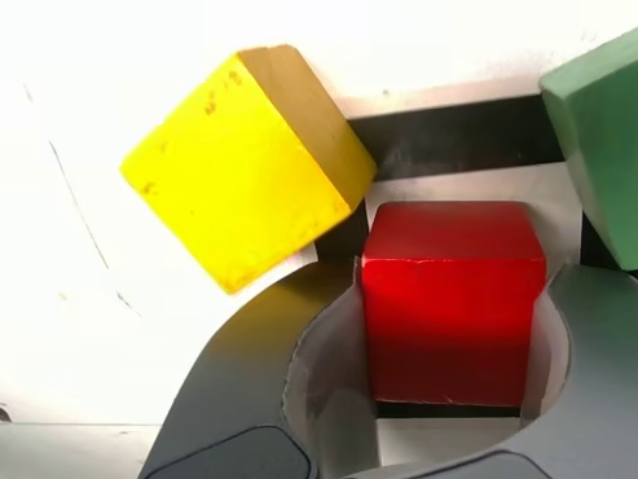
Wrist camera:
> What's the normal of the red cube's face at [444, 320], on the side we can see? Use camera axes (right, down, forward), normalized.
x=-0.24, y=0.30, z=-0.92
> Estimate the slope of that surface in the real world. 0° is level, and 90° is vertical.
4°.
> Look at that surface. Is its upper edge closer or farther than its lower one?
Closer.
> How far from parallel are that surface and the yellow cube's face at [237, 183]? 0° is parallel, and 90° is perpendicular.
3°.
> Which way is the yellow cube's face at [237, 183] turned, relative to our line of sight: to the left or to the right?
Left.
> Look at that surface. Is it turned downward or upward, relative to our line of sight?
Down.
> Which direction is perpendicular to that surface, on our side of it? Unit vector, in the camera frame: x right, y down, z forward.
x=-0.26, y=0.34, z=-0.90
